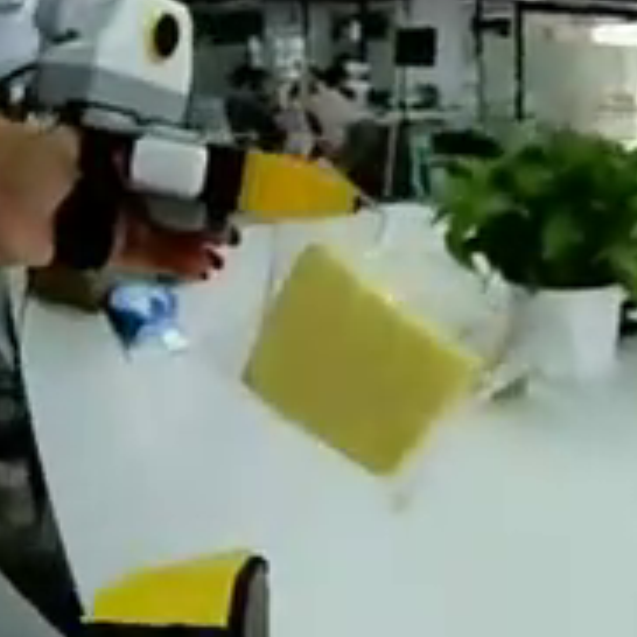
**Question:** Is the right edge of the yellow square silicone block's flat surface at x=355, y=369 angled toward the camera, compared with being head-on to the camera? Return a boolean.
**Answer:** true

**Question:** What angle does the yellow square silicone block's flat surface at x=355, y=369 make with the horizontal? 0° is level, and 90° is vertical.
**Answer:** 70 degrees

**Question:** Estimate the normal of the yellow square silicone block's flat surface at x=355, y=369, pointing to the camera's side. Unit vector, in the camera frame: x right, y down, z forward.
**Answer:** [-0.34, -0.01, -0.94]

